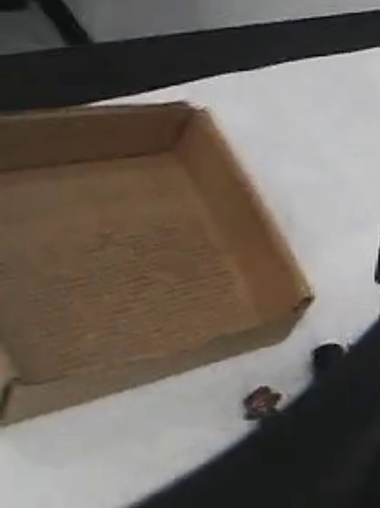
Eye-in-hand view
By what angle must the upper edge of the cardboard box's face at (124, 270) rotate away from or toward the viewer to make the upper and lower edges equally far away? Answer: Turn it toward the viewer by 36°
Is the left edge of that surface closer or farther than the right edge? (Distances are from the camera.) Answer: Closer
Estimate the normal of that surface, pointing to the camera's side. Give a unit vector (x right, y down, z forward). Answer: [0.24, -0.59, -0.77]
